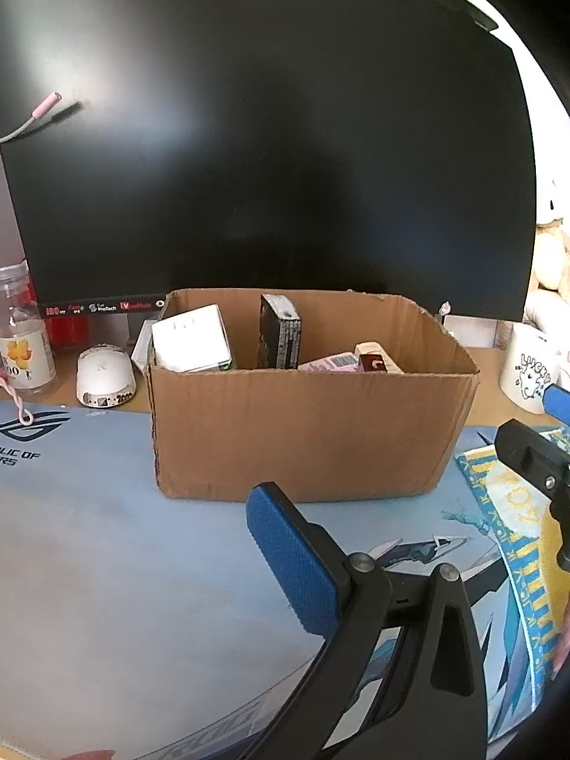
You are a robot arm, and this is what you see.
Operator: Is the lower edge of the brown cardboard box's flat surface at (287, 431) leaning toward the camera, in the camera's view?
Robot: No
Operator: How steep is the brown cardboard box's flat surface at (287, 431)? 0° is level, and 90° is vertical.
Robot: 87°
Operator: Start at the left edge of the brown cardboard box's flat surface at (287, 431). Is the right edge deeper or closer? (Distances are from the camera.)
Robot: Deeper
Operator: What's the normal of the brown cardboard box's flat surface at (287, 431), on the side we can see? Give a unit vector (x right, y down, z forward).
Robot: (0.12, 0.53, -0.84)
